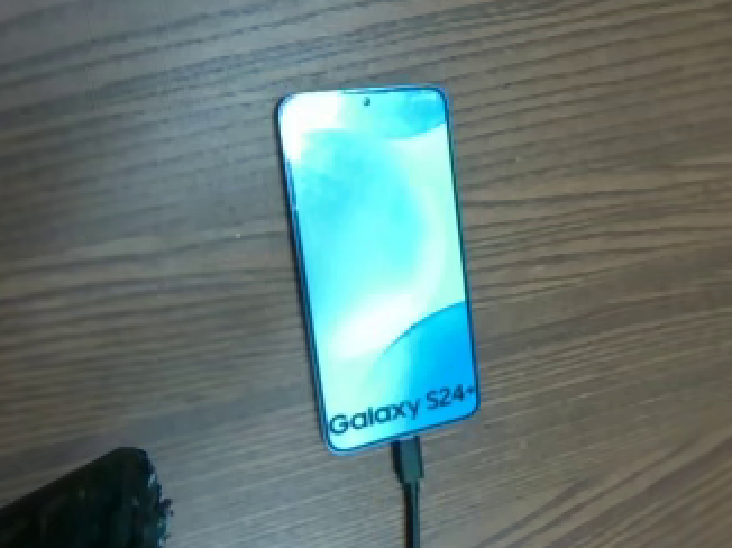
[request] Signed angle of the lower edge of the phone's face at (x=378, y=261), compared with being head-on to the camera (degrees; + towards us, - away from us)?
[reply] -7
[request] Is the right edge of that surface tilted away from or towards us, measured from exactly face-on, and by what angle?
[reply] away by 16°
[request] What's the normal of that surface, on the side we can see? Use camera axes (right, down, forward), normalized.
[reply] x=0.26, y=0.14, z=-0.96
